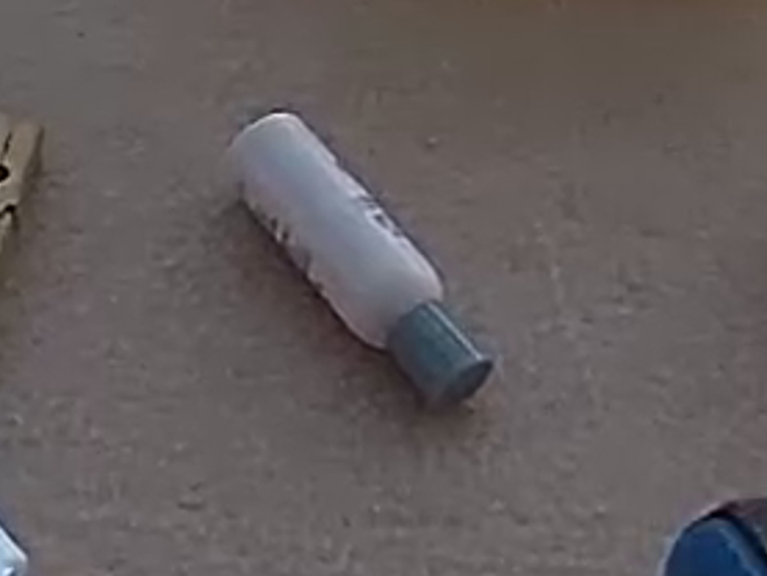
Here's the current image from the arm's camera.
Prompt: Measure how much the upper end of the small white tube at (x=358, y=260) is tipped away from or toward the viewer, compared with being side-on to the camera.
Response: 21 degrees away.

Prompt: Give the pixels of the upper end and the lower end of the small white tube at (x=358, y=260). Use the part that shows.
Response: (x=245, y=127) and (x=471, y=392)

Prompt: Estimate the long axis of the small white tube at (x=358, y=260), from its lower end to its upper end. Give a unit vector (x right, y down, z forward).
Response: [-0.62, -0.72, 0.33]

